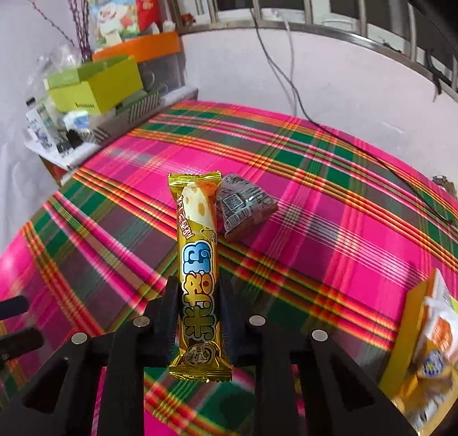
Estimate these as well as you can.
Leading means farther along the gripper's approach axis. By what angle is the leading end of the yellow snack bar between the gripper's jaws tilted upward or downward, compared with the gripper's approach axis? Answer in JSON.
{"direction": "up", "degrees": 58}
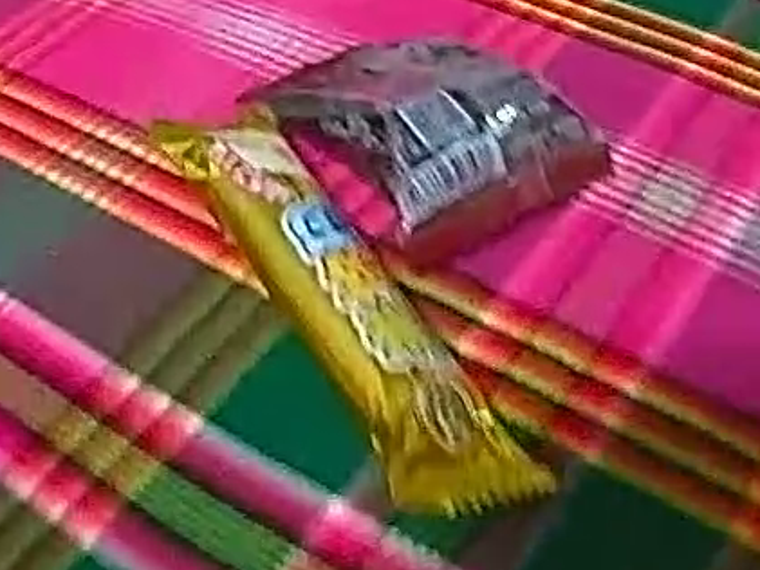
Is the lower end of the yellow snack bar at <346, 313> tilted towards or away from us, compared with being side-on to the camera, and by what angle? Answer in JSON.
{"direction": "towards", "degrees": 37}
